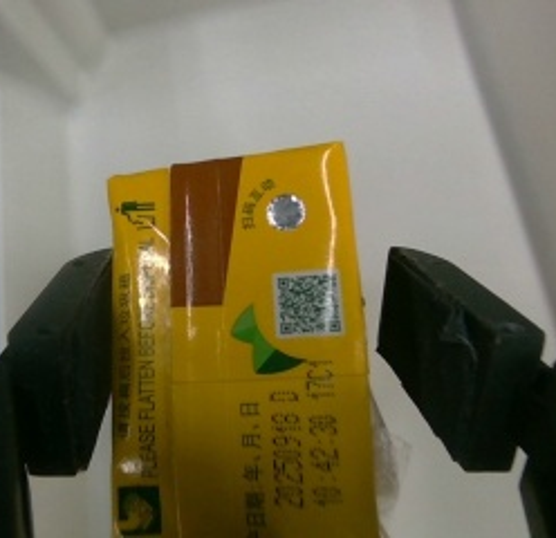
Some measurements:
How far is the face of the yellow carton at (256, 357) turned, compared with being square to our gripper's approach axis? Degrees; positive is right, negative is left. -11
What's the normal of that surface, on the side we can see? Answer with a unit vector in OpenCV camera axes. (-0.06, -0.20, -0.98)
